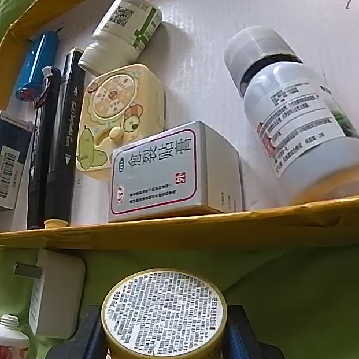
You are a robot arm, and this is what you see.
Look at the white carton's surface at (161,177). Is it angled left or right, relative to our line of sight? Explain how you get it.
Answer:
Normal (right, down, forward): x=-0.53, y=-0.30, z=-0.79
Result: left
